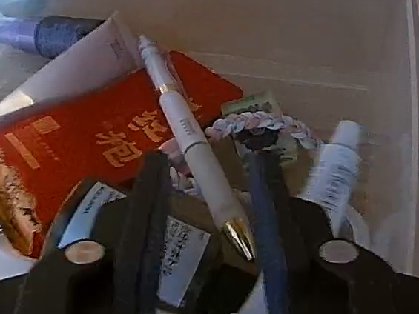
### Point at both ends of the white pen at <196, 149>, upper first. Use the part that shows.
<142, 36> and <252, 261>

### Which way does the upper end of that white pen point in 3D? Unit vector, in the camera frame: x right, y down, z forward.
(-0.34, -0.67, 0.66)

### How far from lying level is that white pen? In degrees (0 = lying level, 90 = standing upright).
9°

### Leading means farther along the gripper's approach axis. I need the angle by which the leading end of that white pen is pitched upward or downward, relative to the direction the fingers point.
17° up

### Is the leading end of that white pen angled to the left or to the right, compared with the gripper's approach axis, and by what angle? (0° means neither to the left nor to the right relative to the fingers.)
20° left

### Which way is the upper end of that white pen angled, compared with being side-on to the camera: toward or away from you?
away

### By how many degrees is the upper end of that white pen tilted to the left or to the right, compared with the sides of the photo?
26° left

